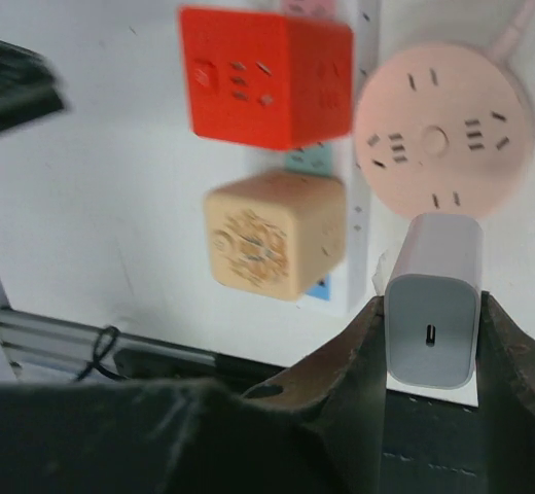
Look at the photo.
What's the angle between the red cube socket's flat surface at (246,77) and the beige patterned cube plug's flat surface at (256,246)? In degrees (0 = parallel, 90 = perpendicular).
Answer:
2 degrees
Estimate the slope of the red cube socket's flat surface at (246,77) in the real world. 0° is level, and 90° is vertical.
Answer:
1 degree
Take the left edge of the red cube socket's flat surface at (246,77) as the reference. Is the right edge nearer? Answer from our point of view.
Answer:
Yes
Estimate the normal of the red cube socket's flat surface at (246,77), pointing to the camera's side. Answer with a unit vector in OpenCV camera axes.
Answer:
(-0.61, 0.33, -0.72)
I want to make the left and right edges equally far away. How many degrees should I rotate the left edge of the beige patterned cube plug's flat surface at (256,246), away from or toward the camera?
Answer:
Turn it toward the camera by 39 degrees
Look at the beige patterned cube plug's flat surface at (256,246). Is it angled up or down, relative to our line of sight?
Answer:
Down
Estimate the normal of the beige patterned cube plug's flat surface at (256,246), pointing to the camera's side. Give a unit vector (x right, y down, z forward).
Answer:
(-0.58, 0.34, -0.74)
